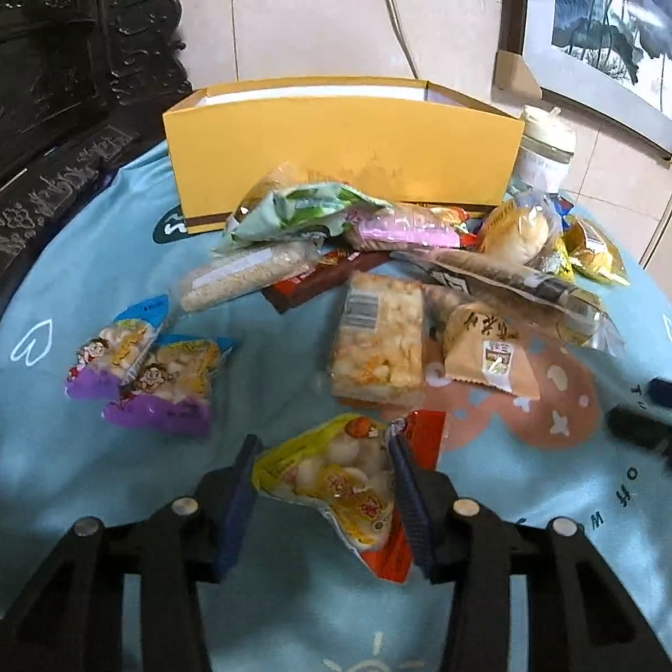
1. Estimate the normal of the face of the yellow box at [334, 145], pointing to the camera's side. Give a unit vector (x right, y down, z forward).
[0.16, 0.76, -0.63]
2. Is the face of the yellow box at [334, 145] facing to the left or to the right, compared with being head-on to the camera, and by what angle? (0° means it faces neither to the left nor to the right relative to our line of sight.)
10 degrees right
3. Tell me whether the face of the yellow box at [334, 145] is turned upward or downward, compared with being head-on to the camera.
down
